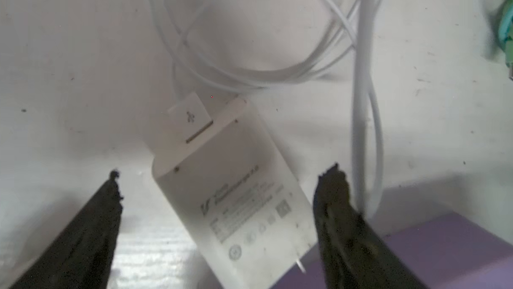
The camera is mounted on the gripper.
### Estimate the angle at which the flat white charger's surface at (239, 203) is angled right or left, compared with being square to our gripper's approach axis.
15° right

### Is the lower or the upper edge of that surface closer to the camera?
the upper edge

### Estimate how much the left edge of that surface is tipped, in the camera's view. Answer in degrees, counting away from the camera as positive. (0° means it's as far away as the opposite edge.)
-21

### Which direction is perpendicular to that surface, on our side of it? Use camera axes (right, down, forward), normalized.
(0.37, 0.29, -0.88)

